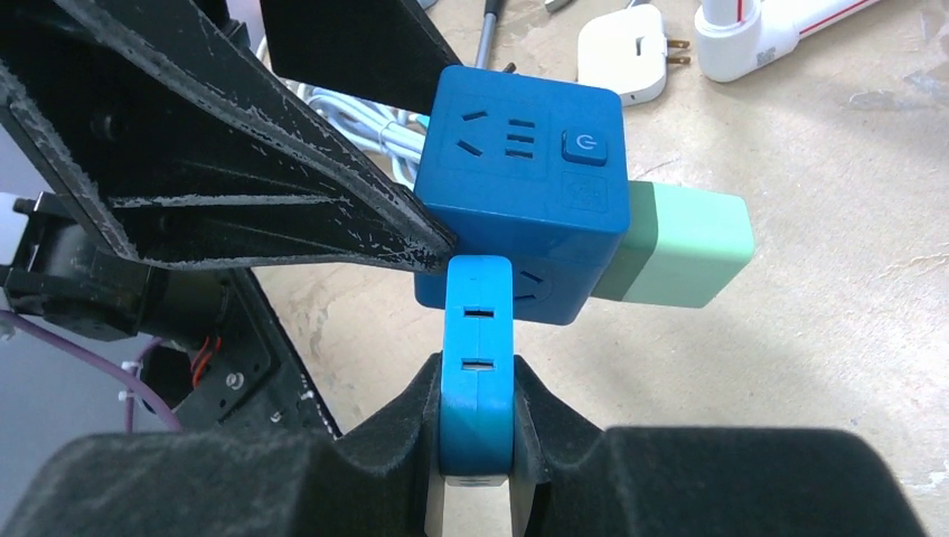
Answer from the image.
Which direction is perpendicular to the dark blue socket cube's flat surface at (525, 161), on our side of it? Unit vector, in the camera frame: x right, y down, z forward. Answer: [0.09, -0.51, -0.86]
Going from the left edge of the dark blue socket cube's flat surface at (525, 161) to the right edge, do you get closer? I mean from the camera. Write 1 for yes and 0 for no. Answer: 0
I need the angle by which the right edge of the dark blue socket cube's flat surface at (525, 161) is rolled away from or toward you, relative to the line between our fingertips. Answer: away by 6°
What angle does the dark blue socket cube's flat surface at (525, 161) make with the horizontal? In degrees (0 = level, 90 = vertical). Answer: 32°
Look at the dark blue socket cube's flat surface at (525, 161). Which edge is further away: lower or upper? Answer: upper
